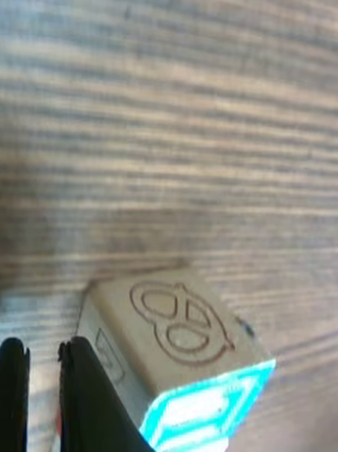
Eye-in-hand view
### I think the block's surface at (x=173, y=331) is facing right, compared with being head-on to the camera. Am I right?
yes

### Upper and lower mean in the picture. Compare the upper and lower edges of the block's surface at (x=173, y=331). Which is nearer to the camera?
the lower edge

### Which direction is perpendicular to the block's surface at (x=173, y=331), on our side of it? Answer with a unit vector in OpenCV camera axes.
[0.25, -0.79, -0.56]

